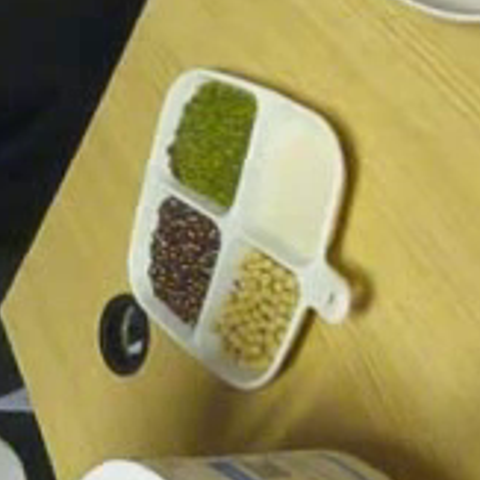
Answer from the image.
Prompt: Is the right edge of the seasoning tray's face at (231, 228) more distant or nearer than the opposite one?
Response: nearer

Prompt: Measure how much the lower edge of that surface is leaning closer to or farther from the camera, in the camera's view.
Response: 1 deg farther

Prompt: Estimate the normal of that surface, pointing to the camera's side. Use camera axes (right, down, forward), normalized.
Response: x=-0.80, y=0.02, z=-0.60

